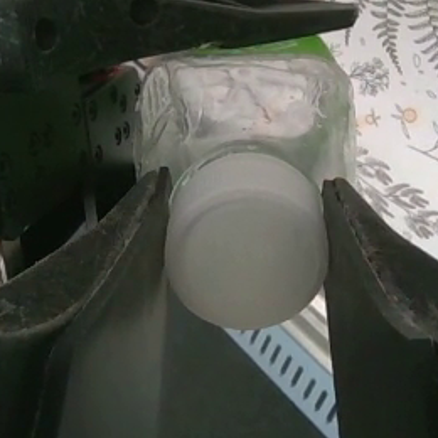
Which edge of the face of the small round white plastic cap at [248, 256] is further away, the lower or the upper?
Lower.
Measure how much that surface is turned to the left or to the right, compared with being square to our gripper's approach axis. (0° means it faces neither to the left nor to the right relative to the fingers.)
Right by 4°.
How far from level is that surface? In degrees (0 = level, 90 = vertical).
43°.
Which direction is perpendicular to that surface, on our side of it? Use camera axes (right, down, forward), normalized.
x=-0.01, y=0.30, z=-0.96
